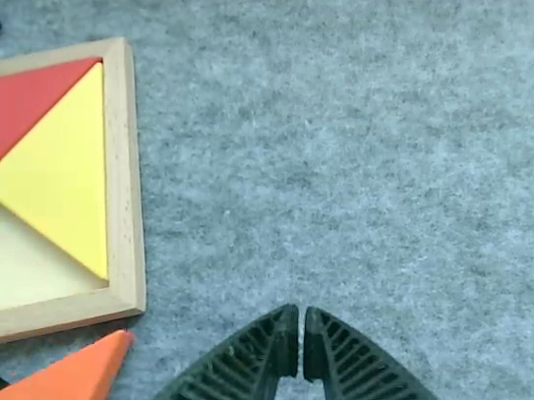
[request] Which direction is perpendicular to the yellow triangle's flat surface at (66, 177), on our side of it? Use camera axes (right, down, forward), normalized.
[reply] x=-0.16, y=-0.42, z=-0.90
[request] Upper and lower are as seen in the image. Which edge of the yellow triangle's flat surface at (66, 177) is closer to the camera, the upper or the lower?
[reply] Lower.
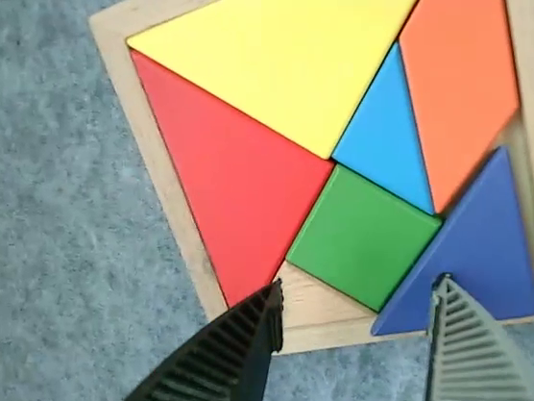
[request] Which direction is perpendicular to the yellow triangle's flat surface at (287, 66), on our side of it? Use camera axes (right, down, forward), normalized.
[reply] x=-0.32, y=0.25, z=-0.91
